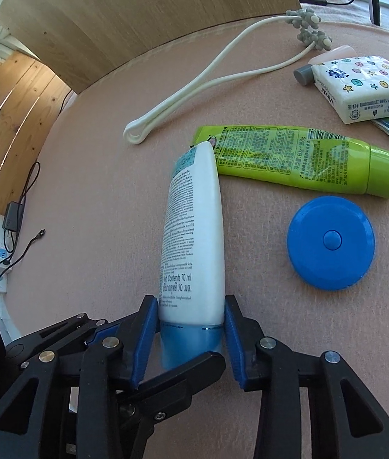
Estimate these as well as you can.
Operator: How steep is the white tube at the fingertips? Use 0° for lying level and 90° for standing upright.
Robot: 2°
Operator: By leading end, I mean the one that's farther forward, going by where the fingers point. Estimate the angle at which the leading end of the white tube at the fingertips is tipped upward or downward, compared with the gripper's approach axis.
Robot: 60° up
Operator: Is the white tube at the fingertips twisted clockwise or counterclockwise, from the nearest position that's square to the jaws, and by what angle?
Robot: 2° CW
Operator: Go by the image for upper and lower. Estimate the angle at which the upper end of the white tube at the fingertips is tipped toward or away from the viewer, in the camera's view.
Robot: 17° away
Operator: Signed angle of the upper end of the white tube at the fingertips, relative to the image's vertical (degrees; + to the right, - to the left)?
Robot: 2
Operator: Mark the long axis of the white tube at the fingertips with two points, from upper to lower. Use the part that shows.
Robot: column 197, row 140 and column 189, row 370
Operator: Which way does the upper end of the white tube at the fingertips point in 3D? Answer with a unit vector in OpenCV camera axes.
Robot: (0.03, -0.94, 0.33)
